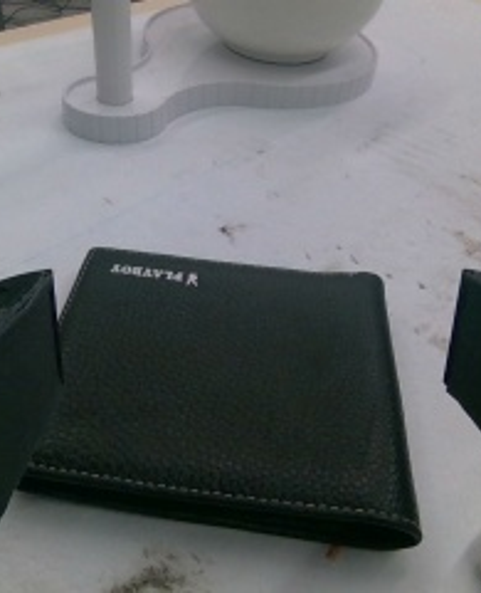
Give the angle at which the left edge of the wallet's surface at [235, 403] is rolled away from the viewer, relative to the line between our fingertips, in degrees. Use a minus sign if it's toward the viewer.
-4
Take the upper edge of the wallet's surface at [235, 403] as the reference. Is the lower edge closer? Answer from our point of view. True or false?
true
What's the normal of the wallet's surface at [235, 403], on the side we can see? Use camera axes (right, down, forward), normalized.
x=0.10, y=-0.72, z=-0.69
